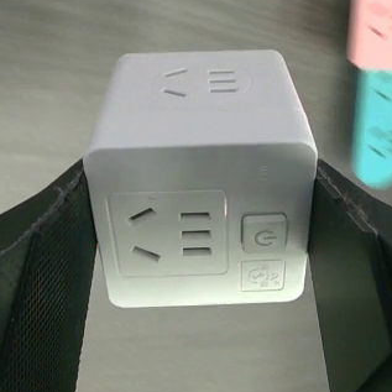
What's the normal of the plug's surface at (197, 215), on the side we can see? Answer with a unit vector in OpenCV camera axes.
[0.00, 0.57, -0.82]
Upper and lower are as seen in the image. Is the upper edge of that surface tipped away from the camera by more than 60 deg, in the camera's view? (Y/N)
N
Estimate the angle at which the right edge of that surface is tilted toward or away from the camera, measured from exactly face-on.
0 deg.
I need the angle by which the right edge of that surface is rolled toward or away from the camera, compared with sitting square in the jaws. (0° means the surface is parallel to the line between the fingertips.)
Away from the camera by 2 deg.
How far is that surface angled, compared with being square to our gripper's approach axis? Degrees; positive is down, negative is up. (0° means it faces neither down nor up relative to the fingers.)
-26
